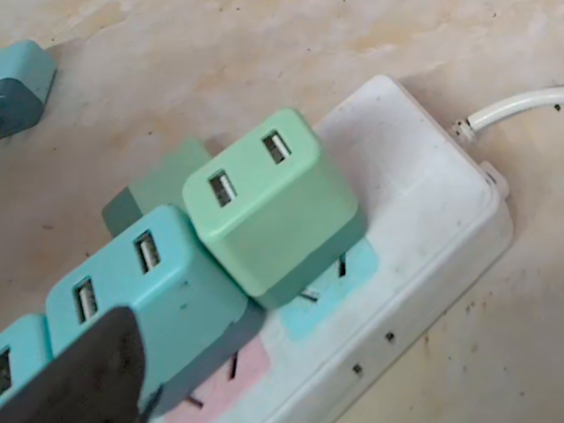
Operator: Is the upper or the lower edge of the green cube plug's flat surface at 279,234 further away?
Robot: Lower
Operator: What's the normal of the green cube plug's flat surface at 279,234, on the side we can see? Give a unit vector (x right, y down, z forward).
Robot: [0.36, 0.66, -0.66]
